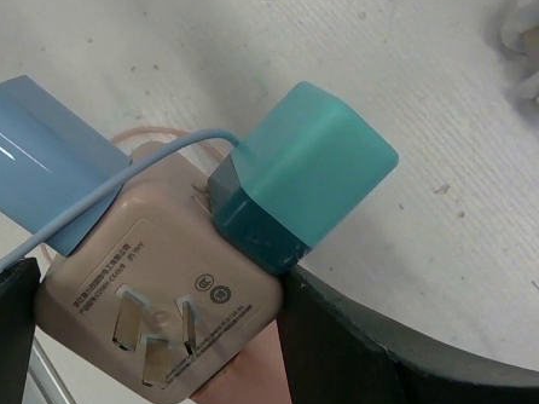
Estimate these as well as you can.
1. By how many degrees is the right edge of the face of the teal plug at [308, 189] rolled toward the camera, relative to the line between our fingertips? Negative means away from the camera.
3
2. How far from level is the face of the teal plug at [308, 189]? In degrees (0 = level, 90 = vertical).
25 degrees
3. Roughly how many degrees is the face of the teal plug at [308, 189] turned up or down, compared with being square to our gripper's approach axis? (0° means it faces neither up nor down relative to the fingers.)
29 degrees up
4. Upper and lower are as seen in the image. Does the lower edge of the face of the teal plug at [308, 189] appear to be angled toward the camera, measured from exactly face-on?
No
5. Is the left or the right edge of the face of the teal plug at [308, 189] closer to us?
The left edge
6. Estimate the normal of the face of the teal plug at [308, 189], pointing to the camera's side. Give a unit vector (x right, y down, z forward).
x=0.16, y=0.34, z=-0.93
